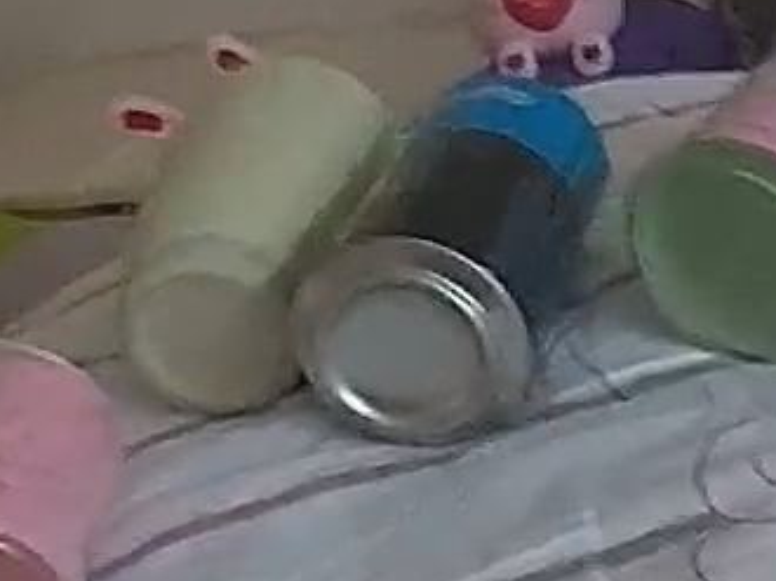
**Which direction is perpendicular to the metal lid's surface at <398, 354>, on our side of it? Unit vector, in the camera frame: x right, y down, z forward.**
(-0.35, 0.43, -0.83)

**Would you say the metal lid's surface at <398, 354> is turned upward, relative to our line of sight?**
no

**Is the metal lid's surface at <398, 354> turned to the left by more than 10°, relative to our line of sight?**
yes

